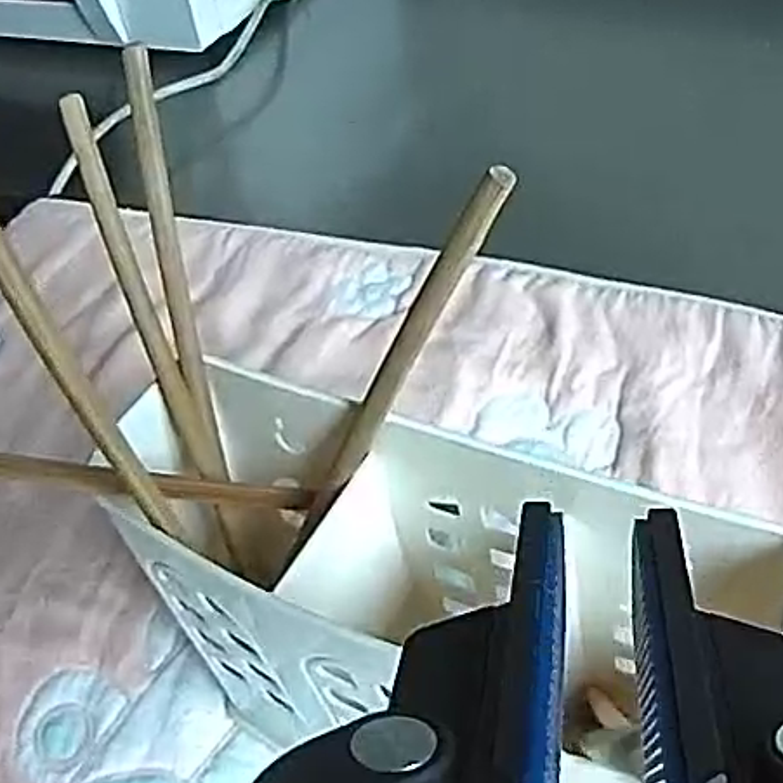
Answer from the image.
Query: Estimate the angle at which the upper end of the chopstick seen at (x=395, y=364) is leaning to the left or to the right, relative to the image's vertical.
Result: Right by 29 degrees
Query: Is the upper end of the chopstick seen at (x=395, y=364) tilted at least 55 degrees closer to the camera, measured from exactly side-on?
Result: No
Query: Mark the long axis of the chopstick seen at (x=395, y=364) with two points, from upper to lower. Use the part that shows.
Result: (x=505, y=167) and (x=289, y=561)
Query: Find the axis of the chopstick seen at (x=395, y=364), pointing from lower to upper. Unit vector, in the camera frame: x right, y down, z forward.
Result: x=0.38, y=-0.68, z=-0.63
